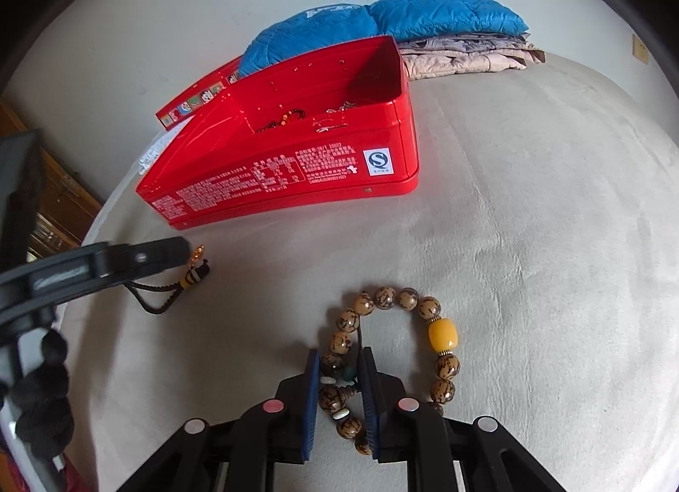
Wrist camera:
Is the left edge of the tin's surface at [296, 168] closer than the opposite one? No.
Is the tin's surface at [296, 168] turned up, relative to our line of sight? No.
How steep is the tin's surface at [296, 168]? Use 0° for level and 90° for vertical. 89 degrees.
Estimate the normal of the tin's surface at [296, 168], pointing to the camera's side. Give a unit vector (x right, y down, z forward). x=-0.14, y=0.82, z=-0.56
